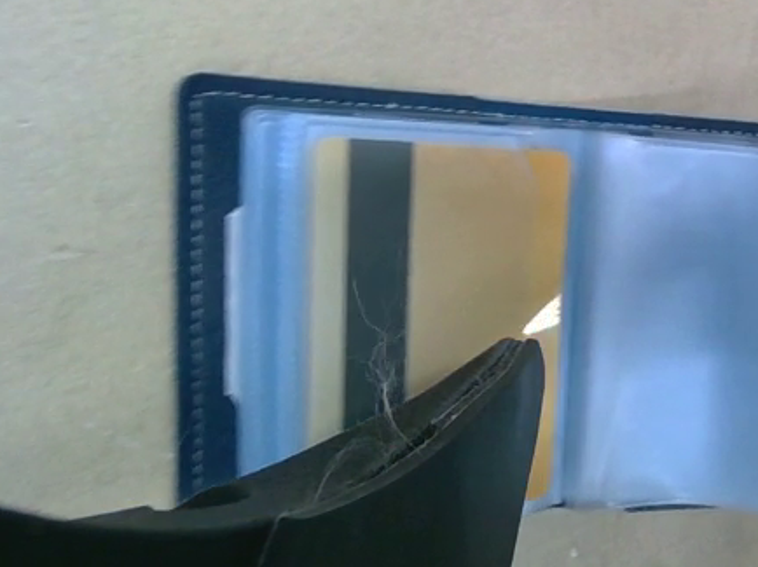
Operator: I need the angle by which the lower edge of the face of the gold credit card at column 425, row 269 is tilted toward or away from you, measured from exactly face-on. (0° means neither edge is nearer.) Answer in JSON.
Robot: {"direction": "away", "degrees": 11}
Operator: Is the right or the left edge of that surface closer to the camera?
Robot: Left.
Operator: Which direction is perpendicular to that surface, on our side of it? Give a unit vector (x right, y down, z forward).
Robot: (0.15, 0.21, -0.97)
